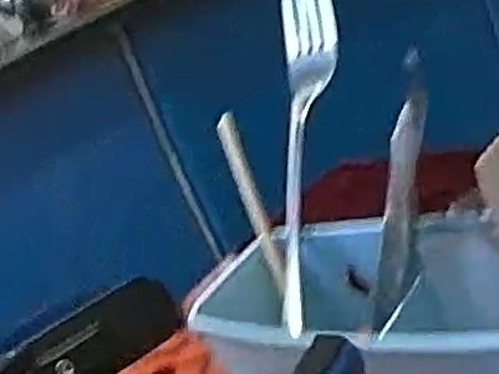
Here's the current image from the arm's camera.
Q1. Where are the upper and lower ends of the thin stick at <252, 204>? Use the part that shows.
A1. <221, 114> and <287, 293>

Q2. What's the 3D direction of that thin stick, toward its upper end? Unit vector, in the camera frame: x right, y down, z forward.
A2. [-0.34, -0.93, 0.14]

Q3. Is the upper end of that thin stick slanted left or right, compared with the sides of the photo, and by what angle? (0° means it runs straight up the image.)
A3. left by 20°

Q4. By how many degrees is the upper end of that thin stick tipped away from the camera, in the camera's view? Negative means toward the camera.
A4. 7

